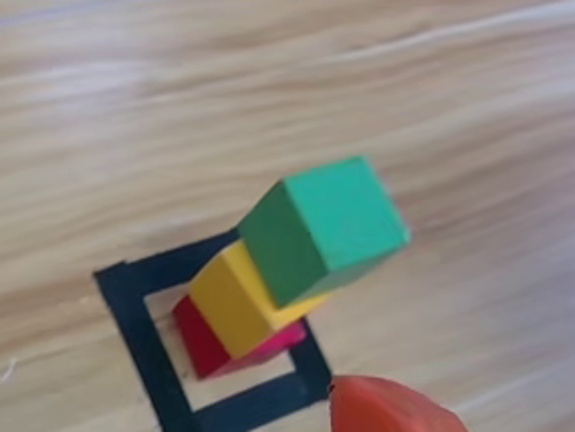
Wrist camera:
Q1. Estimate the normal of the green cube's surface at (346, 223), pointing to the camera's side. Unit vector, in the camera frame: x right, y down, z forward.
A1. [0.48, -0.43, -0.77]

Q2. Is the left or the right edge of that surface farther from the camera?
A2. Right.

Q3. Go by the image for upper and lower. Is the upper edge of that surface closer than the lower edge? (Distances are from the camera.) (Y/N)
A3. N

